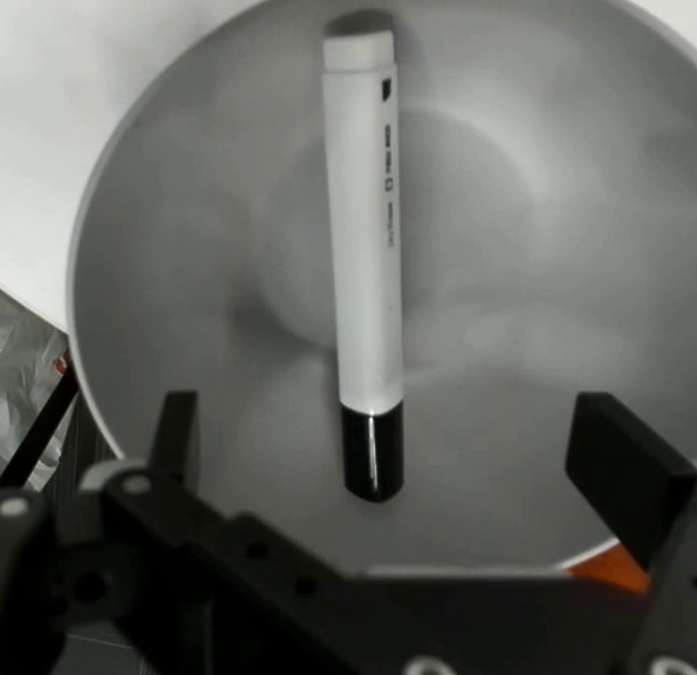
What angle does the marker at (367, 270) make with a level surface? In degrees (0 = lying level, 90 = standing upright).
5°

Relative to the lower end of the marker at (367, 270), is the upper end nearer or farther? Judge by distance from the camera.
nearer

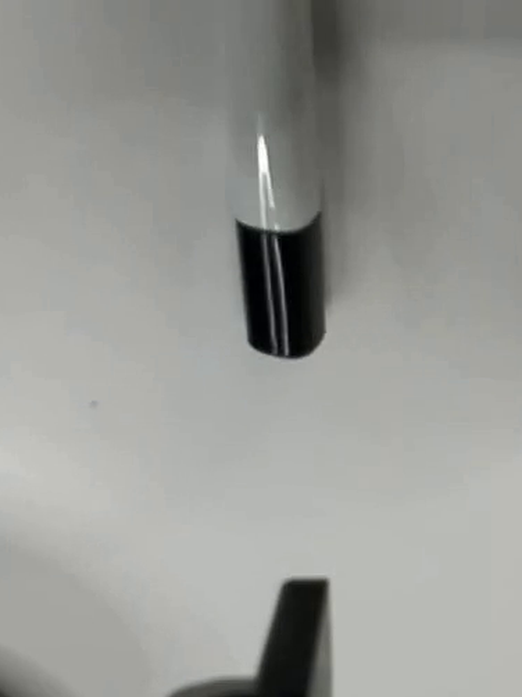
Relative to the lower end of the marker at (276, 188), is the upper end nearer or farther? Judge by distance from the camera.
nearer

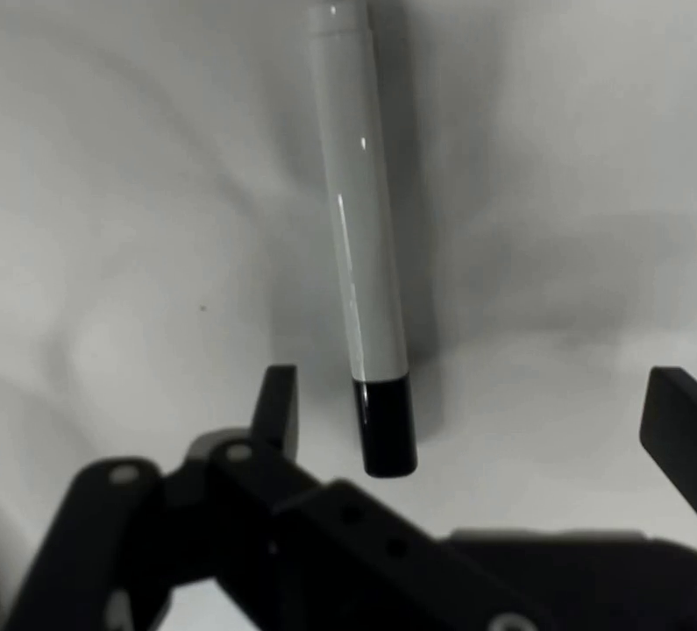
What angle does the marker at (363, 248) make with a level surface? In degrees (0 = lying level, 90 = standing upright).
8°

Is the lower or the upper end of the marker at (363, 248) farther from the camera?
lower

